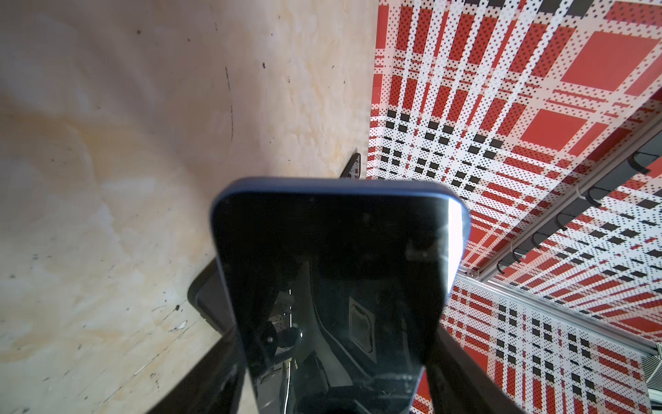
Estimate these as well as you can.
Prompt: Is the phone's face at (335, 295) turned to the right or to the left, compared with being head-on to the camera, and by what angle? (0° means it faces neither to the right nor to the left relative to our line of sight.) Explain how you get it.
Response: Normal (right, down, forward): x=0.01, y=0.46, z=-0.89
Result: 3° right.

